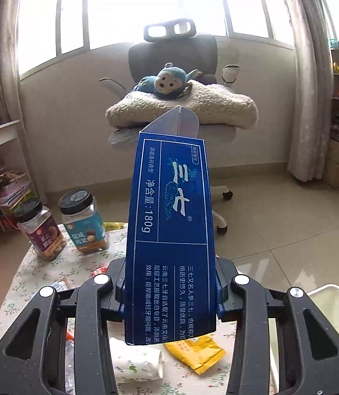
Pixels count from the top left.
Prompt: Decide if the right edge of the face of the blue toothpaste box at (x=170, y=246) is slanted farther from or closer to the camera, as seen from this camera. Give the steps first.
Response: Normal (right, down, forward): x=0.18, y=-0.35, z=-0.92
Result: farther

